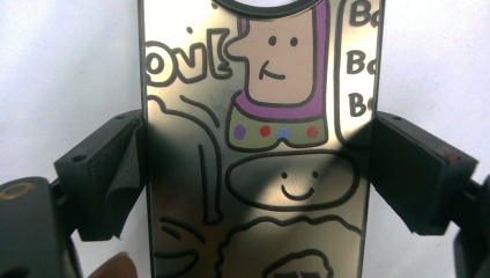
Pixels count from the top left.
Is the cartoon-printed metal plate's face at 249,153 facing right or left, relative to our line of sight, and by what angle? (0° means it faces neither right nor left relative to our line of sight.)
Right by 4 degrees.
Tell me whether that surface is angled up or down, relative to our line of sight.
Down.
